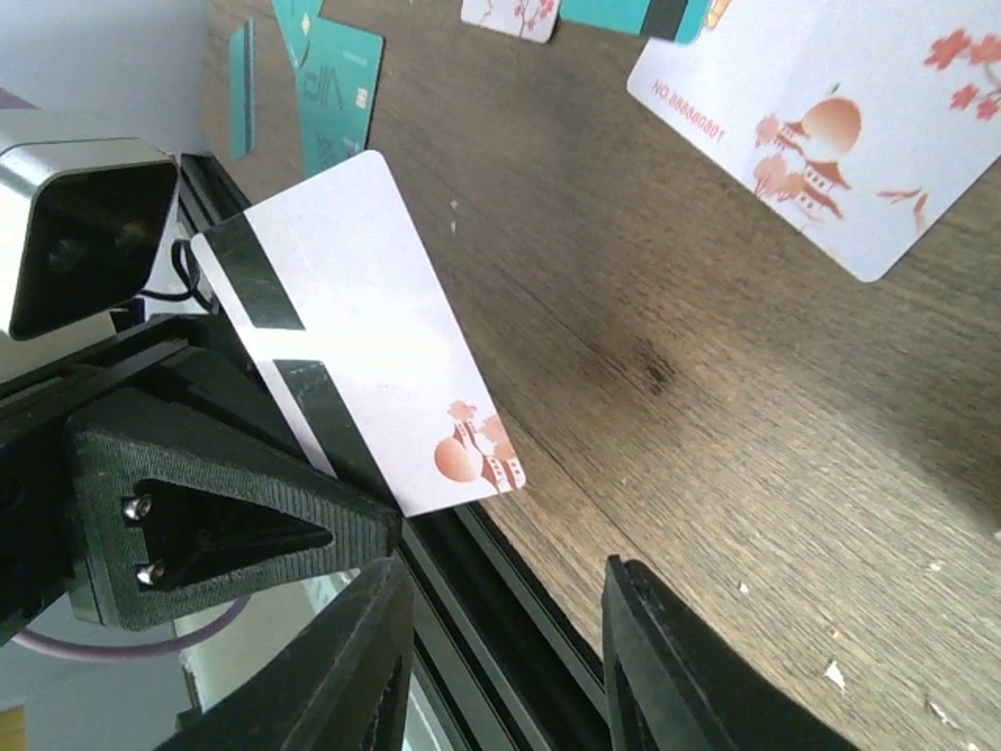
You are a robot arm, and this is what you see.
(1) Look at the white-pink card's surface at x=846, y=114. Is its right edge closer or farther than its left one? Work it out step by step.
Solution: Normal (right, down, forward): x=-0.79, y=0.06, z=-0.62
Result: Closer
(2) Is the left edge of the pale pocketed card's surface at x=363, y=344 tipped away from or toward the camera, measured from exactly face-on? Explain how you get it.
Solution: Normal (right, down, forward): x=-0.21, y=0.38, z=-0.90
Result: Away
